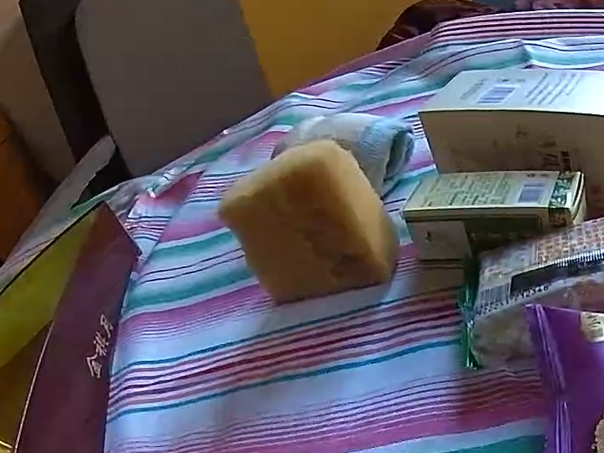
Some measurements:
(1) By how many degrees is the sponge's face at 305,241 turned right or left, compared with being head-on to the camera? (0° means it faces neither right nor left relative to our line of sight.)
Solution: 15° left.
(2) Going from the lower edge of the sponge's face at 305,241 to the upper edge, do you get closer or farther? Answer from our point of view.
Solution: Closer.
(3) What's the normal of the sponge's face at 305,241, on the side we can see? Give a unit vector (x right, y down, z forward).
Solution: (-0.21, 0.60, -0.77)
